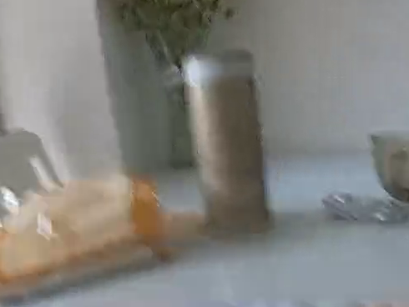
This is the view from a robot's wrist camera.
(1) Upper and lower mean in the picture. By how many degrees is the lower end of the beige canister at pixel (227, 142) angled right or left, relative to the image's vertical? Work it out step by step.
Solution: Ends: lower (239, 234); upper (215, 51)
Result: 7° right
